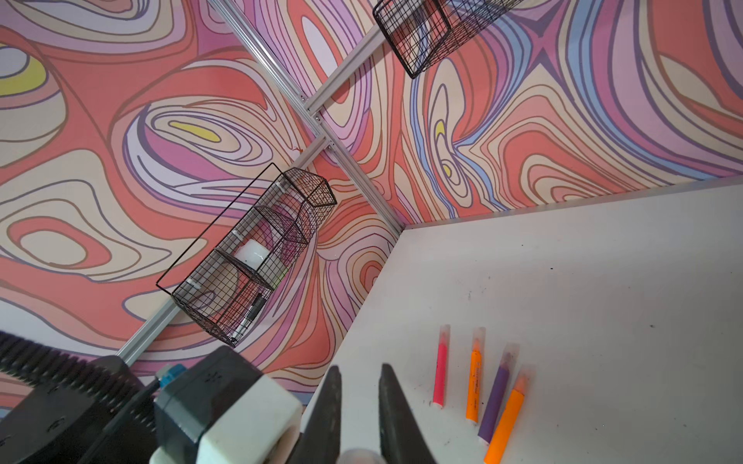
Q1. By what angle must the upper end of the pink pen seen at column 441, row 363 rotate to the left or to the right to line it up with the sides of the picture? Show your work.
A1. Ends: upper column 445, row 324; lower column 437, row 407
Result: turn it 5 deg left

